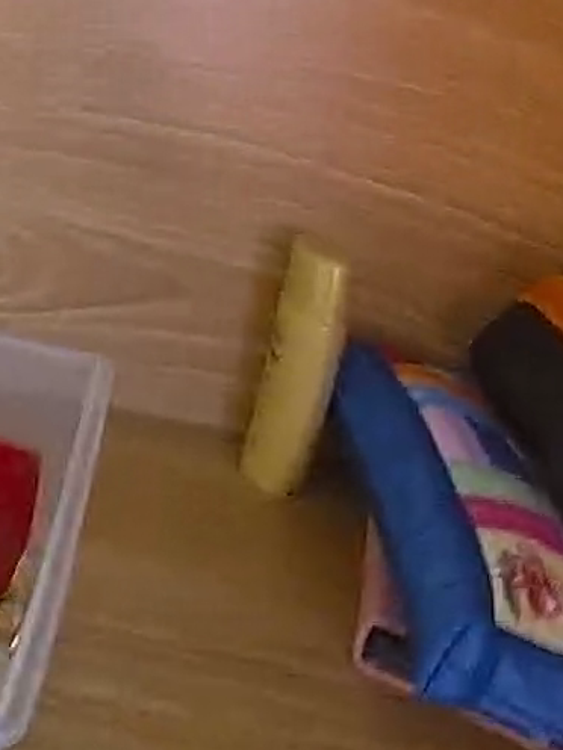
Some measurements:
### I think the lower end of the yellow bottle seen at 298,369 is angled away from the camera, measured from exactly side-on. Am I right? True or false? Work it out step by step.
Ends: lower 268,494; upper 323,243
Axis, upper to lower (right, down, forward): (-0.24, 0.91, 0.35)
Result: True.

